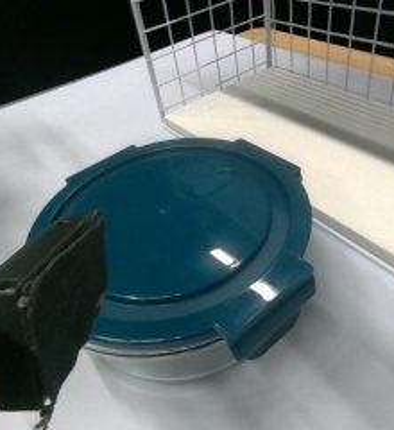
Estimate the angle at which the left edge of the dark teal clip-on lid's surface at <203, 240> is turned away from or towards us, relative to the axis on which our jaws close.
7 degrees away from us.
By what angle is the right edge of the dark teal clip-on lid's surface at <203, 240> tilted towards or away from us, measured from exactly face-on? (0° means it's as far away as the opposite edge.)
12 degrees towards us.
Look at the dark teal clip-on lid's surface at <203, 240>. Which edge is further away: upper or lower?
The upper edge.
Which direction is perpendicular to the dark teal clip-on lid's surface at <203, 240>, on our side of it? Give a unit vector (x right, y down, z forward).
(-0.16, -0.72, -0.68)
